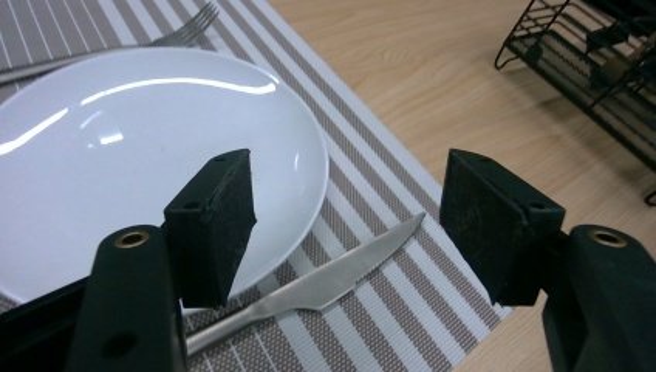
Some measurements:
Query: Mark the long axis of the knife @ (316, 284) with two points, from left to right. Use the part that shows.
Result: (187, 351) and (431, 224)
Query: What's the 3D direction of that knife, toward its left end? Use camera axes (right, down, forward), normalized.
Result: x=-0.85, y=0.33, z=-0.41
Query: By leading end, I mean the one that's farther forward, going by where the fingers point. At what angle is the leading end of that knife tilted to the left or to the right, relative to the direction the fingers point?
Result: 60 deg right
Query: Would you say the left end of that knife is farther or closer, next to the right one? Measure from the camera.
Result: Closer
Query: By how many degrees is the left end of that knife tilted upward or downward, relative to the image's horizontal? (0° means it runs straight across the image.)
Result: 27 deg down
